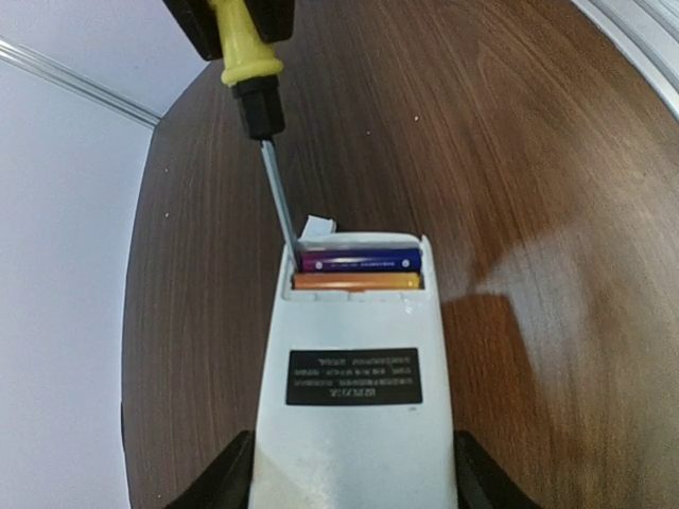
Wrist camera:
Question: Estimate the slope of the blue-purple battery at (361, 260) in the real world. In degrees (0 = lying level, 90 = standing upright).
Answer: 33 deg

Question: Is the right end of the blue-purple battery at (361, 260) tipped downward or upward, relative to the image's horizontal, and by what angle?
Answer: Up by 1 deg

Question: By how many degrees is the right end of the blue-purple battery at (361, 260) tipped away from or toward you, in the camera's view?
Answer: Toward by 1 deg

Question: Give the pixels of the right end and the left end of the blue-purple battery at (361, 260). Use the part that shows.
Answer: (420, 259) and (301, 262)

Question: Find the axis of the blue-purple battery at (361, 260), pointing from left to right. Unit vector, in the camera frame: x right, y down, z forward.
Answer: (1.00, -0.03, -0.09)

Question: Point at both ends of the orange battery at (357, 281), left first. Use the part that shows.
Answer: (294, 281) and (419, 281)

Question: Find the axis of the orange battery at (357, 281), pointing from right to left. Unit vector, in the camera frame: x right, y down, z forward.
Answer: (-1.00, 0.00, 0.05)

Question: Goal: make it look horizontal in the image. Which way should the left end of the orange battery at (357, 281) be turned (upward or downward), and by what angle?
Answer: 0 deg

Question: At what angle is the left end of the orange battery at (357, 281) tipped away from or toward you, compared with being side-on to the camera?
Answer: 0 deg

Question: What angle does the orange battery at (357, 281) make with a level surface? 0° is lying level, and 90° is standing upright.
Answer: 35 deg

